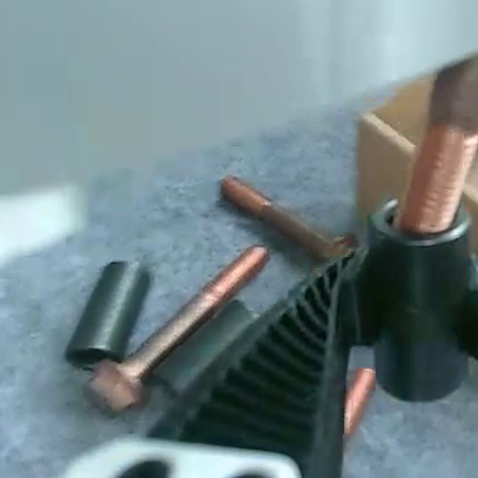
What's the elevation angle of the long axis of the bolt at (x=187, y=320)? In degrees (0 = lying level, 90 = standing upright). 6°
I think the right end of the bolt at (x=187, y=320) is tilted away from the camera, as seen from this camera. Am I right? yes
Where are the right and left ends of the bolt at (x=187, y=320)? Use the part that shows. (x=265, y=248) and (x=98, y=402)
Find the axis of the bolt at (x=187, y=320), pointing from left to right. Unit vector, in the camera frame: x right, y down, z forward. (0.64, -0.58, 0.50)
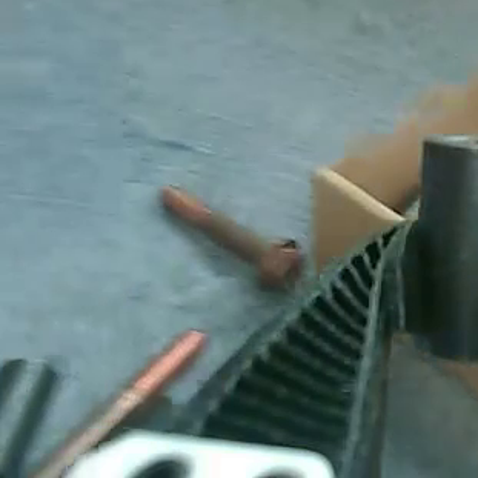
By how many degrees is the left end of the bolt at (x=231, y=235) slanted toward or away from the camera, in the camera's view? away from the camera by 40°
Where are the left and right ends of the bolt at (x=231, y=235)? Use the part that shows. (x=160, y=191) and (x=297, y=276)
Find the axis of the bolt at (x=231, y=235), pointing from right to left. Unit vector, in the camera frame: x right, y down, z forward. (-0.65, -0.44, 0.62)
